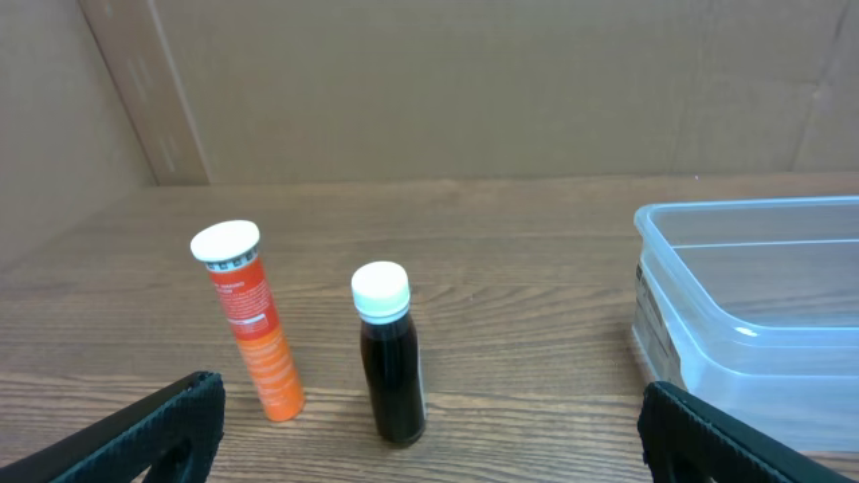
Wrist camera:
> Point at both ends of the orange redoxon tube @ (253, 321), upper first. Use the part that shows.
(215, 224) and (292, 417)
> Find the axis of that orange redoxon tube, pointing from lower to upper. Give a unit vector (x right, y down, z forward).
[-0.07, -0.84, -0.54]
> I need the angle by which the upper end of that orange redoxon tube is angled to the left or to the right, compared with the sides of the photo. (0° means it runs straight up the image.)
22 degrees left
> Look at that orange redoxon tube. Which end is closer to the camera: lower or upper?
Upper
